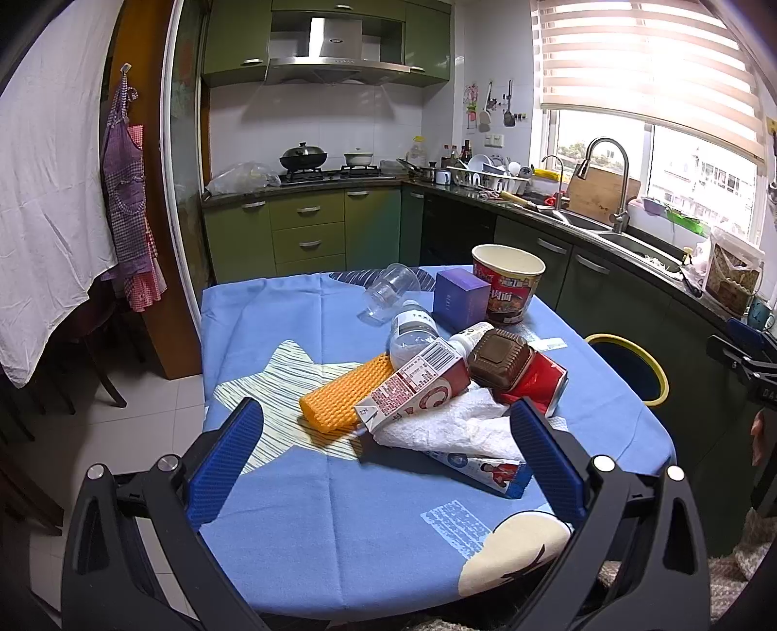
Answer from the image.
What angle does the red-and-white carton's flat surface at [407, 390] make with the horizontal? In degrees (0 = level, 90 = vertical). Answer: 25 degrees
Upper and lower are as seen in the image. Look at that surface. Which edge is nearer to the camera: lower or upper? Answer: lower
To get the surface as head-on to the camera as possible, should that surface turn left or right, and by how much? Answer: turn it right by 17 degrees
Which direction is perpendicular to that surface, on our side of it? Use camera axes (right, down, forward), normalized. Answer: x=-0.33, y=-0.59, z=-0.74
